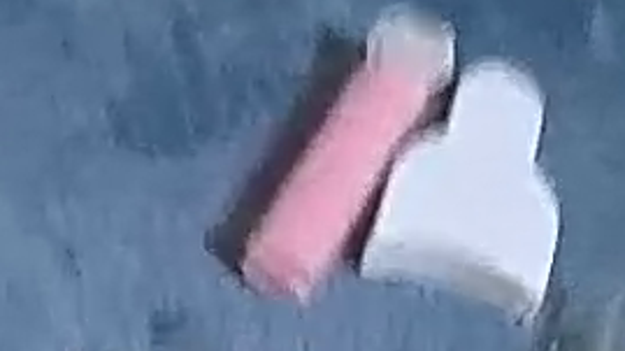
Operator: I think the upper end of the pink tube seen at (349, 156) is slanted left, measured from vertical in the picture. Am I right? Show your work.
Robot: Ends: upper (435, 20); lower (262, 293)
Result: No
